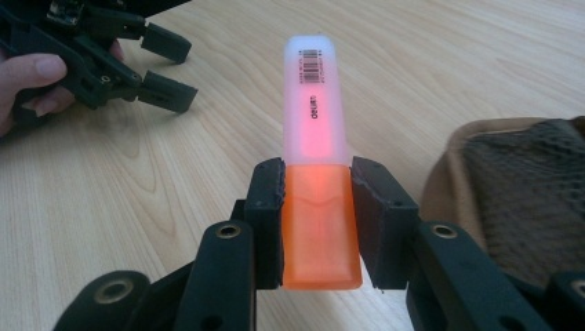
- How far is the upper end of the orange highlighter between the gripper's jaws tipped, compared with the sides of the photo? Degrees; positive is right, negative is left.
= -3
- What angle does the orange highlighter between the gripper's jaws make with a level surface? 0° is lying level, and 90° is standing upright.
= 10 degrees
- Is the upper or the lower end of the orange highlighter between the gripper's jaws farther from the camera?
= the upper end
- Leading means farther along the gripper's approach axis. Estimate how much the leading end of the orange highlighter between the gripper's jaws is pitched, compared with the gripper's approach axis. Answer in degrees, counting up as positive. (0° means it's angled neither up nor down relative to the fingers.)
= 45
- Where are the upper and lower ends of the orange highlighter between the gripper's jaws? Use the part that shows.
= (308, 35) and (324, 289)
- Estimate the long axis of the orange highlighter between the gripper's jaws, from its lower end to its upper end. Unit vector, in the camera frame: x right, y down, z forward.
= (-0.02, -0.89, 0.46)
